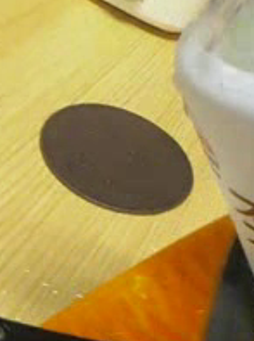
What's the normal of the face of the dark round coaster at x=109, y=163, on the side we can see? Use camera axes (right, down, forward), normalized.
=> x=0.26, y=-0.63, z=-0.74
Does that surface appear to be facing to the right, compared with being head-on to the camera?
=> yes
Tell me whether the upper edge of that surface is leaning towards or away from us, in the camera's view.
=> away from us
